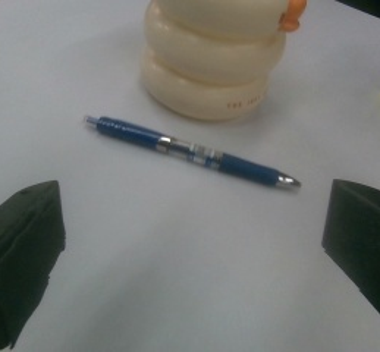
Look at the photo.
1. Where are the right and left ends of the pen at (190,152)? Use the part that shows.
(299,187) and (85,118)
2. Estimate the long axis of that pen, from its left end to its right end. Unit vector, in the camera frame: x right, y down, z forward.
x=0.95, y=0.31, z=-0.02
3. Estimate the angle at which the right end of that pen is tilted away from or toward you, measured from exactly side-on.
2 degrees toward me.
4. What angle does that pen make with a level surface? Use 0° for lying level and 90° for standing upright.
0 degrees.
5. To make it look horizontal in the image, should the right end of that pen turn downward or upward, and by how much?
Turn it 18 degrees upward.
